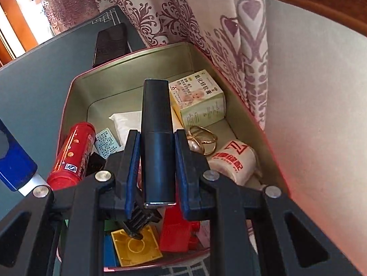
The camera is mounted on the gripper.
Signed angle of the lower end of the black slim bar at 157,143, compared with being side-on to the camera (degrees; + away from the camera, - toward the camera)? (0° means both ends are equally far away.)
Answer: -21
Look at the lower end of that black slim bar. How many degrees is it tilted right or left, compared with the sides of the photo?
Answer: right by 1°
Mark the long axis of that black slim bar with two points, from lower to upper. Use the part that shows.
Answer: 158,208 and 155,79
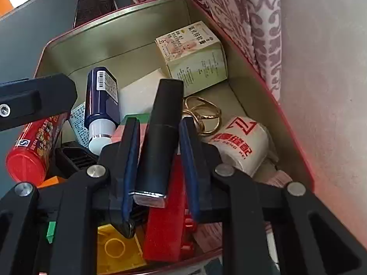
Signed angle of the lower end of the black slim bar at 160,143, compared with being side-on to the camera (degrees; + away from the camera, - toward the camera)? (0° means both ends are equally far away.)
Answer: -34
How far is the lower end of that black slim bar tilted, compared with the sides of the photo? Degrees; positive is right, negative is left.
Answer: -13
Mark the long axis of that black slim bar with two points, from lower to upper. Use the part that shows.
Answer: 145,206 and 174,79
